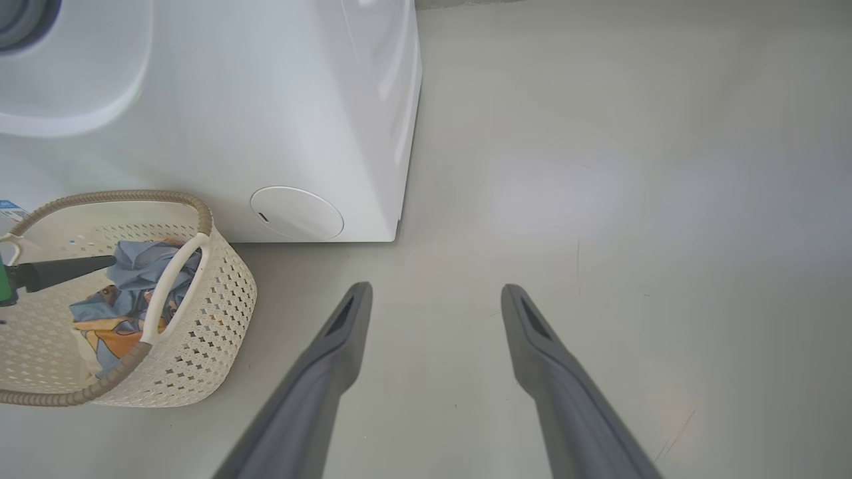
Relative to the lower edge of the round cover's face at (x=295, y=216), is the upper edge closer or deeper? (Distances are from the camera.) Closer
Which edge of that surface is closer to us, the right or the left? Right
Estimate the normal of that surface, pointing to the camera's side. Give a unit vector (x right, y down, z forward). (-0.08, 0.84, -0.53)
